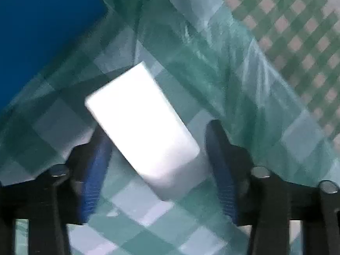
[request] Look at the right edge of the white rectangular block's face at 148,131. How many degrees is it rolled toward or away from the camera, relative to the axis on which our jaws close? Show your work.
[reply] Normal (right, down, forward): x=0.14, y=0.23, z=-0.96
Line between the fingertips: x=1.00, y=0.00, z=0.05
Result: 5 degrees away
